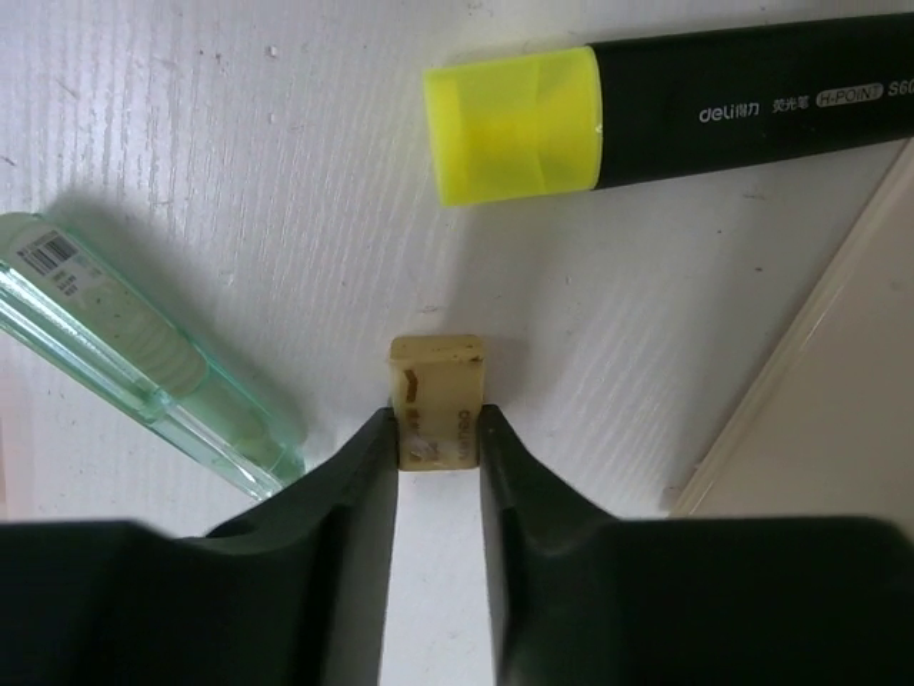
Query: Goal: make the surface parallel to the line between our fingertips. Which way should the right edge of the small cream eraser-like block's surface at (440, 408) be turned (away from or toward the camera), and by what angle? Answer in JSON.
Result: {"turn": "toward", "degrees": 5}
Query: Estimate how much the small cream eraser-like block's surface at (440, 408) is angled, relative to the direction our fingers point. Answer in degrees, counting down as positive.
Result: -21
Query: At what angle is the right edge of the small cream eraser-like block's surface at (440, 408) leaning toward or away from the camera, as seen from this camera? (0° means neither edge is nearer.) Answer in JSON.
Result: {"direction": "away", "degrees": 5}
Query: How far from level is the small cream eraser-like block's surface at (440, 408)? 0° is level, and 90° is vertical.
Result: 2°.
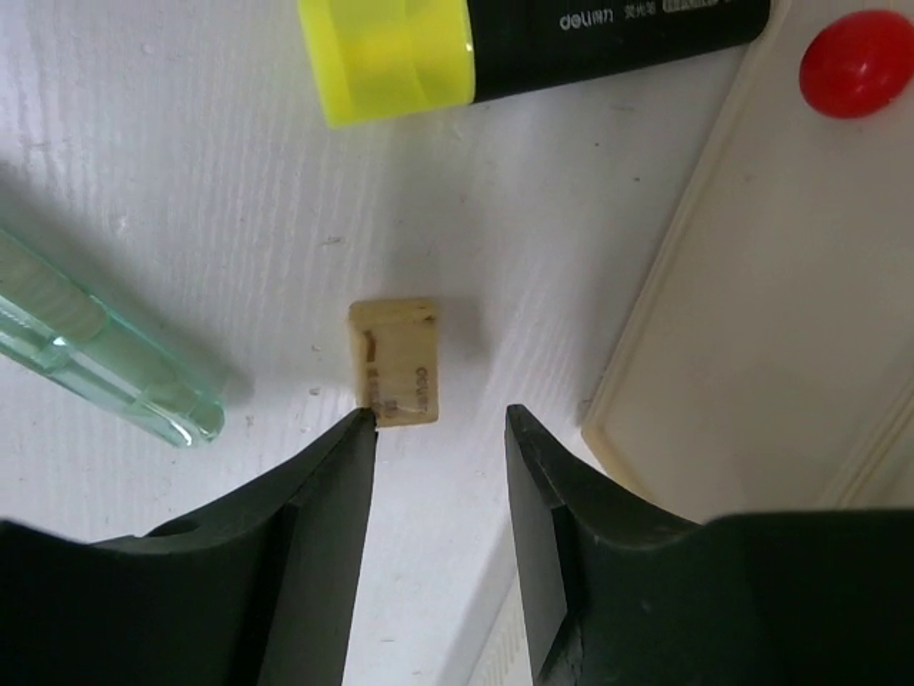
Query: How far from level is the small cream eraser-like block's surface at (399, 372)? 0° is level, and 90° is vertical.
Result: 6°.
